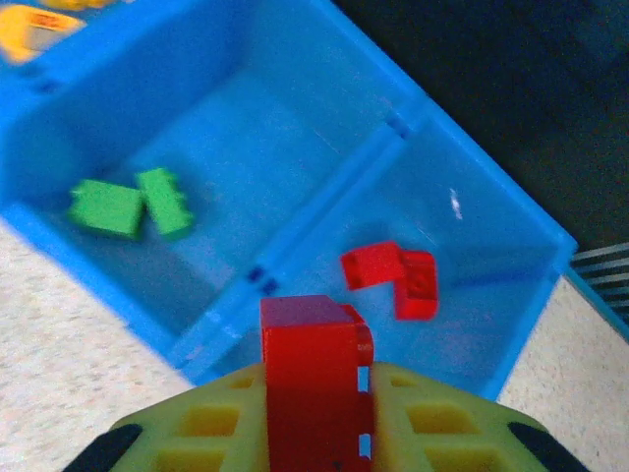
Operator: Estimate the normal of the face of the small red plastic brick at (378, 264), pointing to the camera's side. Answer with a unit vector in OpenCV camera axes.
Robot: x=0.25, y=-0.26, z=-0.93
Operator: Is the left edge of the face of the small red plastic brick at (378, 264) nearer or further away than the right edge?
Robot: Nearer
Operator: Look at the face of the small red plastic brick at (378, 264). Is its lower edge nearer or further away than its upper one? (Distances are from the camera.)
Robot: Nearer
